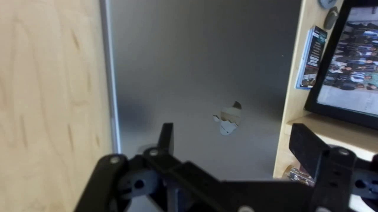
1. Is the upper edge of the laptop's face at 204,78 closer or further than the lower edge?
Closer
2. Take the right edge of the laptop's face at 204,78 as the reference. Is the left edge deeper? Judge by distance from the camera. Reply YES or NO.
NO
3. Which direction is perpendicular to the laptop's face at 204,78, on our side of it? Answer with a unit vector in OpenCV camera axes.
x=0.60, y=0.25, z=-0.76
